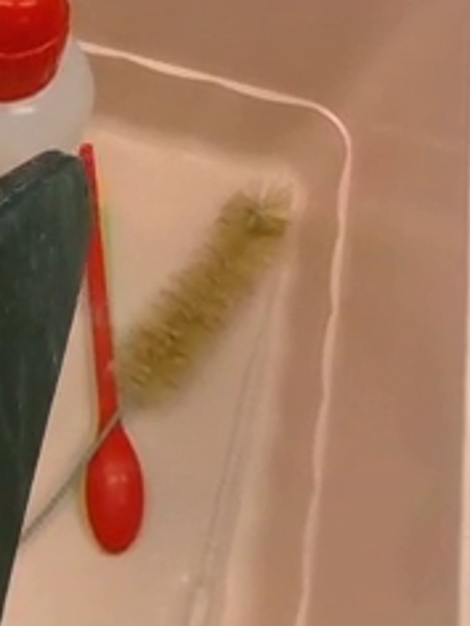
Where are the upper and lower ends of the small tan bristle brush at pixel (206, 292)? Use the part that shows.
(281, 187) and (128, 404)
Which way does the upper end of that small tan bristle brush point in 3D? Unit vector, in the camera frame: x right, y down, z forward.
[0.52, -0.77, 0.36]
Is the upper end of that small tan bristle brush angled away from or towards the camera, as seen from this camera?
Away.
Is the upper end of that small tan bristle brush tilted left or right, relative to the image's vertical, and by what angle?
Right by 35 degrees.
